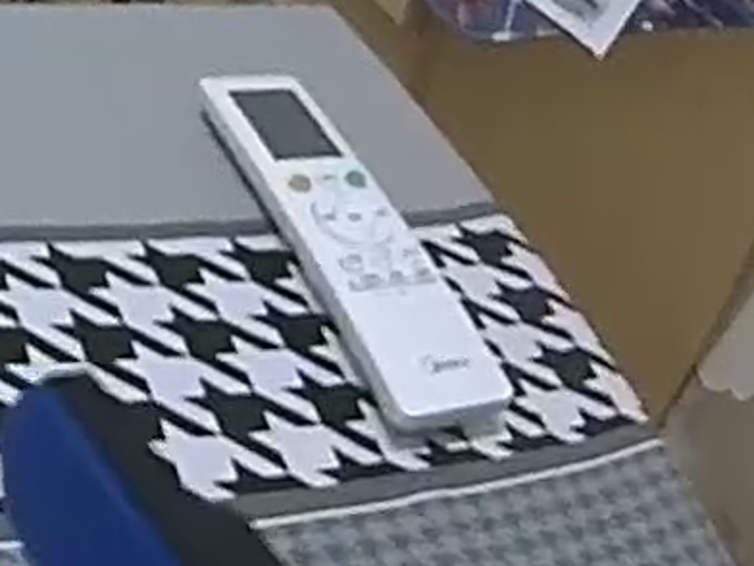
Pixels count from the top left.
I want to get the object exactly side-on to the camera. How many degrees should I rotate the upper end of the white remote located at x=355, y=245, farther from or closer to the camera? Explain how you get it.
Ends: upper x=227, y=61; lower x=469, y=436
Axis, lower to upper (right, down, forward): x=-0.47, y=-0.65, z=0.60
Result: Turn it closer to the camera by 40°

